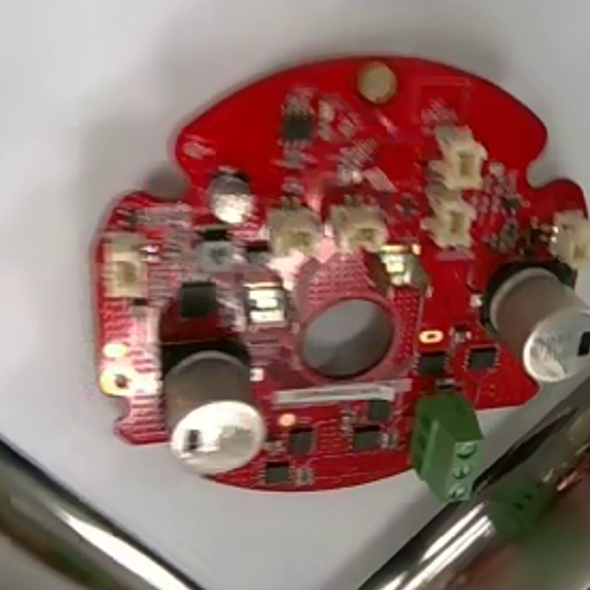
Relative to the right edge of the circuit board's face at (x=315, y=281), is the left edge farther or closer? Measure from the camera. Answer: Closer.
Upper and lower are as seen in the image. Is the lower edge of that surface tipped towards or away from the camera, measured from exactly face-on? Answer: Away from the camera.
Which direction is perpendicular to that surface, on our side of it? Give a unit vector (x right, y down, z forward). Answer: [0.23, 0.50, -0.83]
